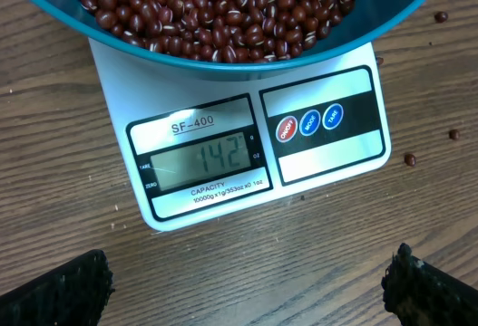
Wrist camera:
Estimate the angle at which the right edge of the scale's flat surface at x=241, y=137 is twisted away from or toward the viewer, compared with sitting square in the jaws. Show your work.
Normal (right, down, forward): [0.10, 0.10, -0.99]
Line between the fingertips: [1.00, 0.01, -0.05]
Result: away by 9 degrees
